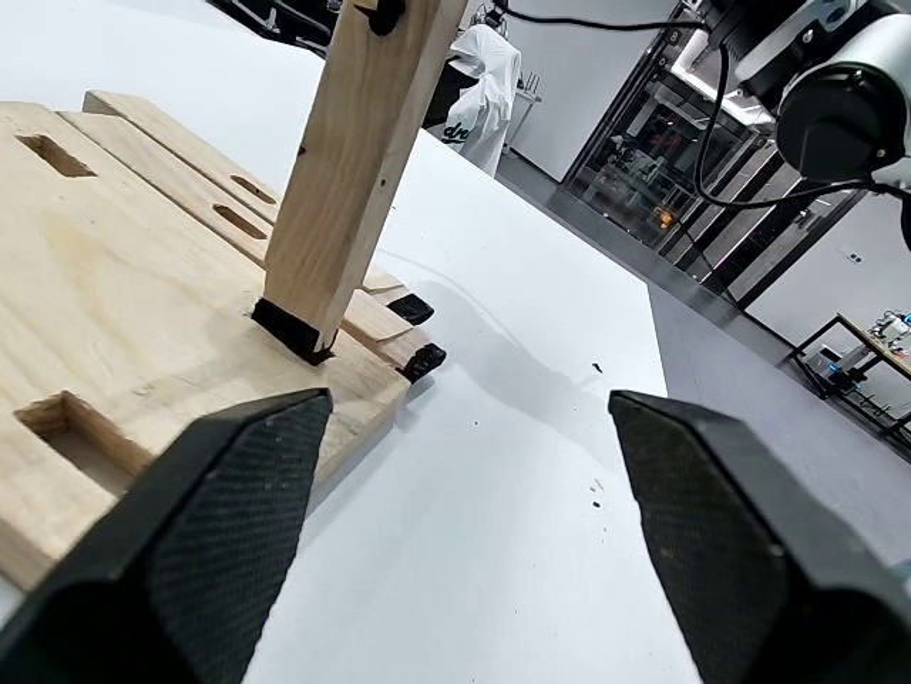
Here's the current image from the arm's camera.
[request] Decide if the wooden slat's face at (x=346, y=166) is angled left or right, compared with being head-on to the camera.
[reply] left
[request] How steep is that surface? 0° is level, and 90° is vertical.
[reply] 76°
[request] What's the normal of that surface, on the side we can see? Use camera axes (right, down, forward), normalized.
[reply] [-0.18, 0.23, -0.96]
